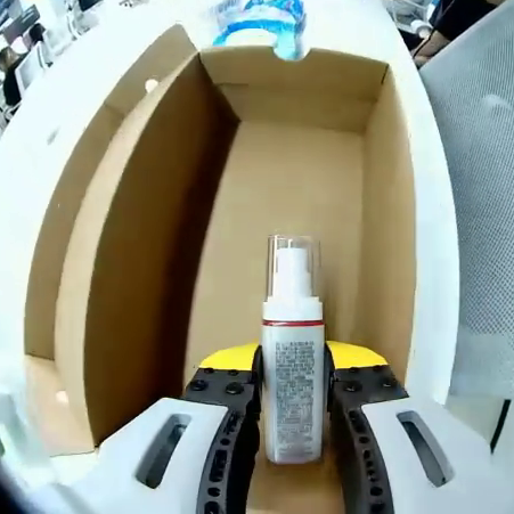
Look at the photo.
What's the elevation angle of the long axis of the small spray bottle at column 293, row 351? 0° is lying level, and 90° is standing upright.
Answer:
3°.
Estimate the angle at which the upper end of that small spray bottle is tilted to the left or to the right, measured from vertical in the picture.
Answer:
1° left.
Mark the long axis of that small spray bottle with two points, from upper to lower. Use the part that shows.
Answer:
column 292, row 235 and column 295, row 463
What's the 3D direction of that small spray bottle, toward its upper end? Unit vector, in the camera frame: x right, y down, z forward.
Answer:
x=0.03, y=-0.97, z=0.26
